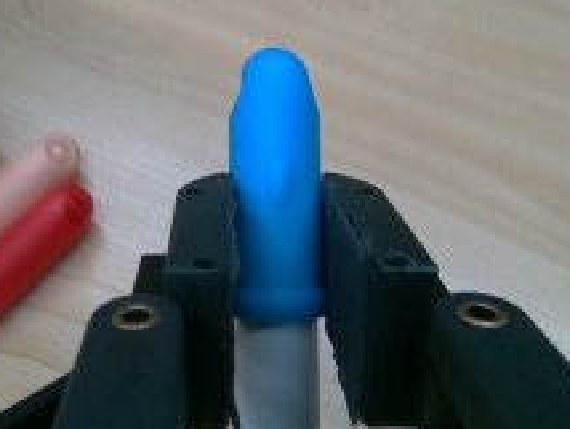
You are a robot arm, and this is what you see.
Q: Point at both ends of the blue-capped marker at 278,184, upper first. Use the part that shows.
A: 279,48 and 277,321
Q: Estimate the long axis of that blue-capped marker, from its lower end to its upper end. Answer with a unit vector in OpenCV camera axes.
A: [0.01, -0.96, 0.26]
